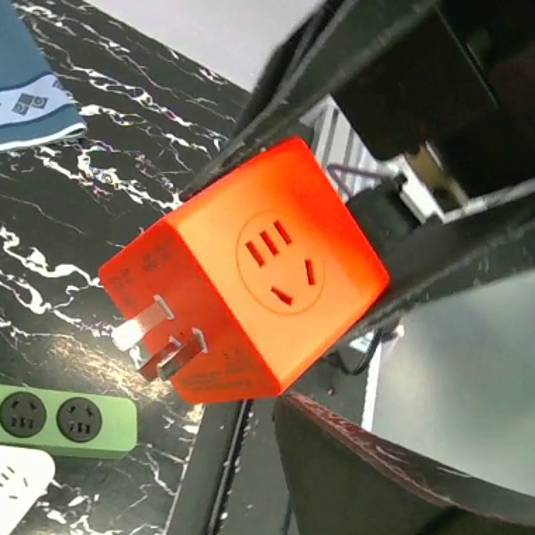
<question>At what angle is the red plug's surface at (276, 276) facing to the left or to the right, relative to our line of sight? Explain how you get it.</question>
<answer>Normal (right, down, forward): [0.58, -0.26, -0.77]
Result: To the right by 38 degrees.</answer>
